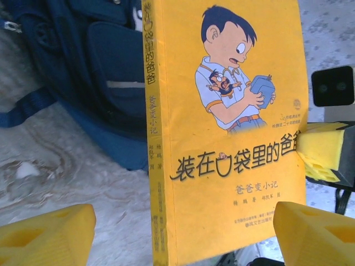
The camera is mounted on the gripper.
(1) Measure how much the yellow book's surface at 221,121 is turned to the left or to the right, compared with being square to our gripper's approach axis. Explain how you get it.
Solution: Normal (right, down, forward): [0.44, -0.07, -0.90]
Fingers: [0.02, -0.43, 0.90]
Result: Right by 31 degrees
